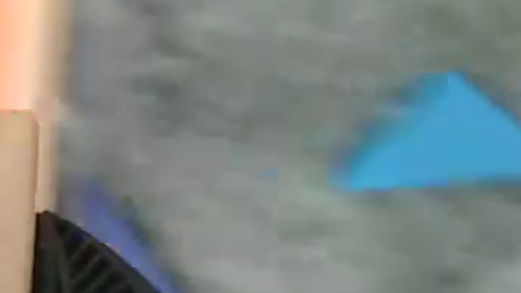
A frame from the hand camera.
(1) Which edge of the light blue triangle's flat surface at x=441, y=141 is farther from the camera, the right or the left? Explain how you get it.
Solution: Normal (right, down, forward): (0.20, 0.31, -0.93)
Result: The right edge.
